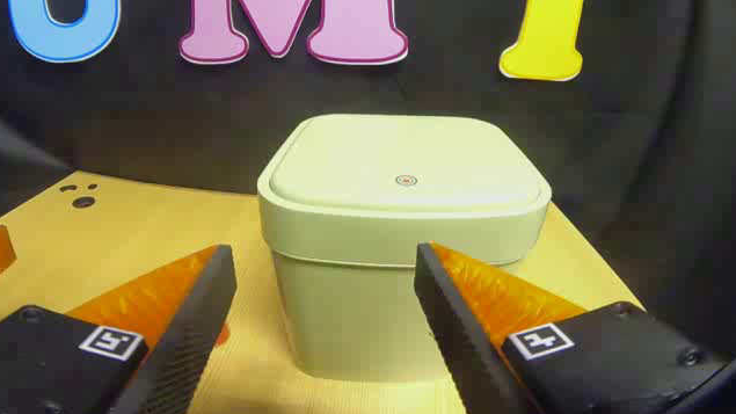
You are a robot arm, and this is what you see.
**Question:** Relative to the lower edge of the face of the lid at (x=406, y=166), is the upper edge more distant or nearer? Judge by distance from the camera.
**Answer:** More distant.

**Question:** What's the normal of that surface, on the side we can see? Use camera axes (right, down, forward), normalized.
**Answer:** x=0.03, y=-0.84, z=-0.54

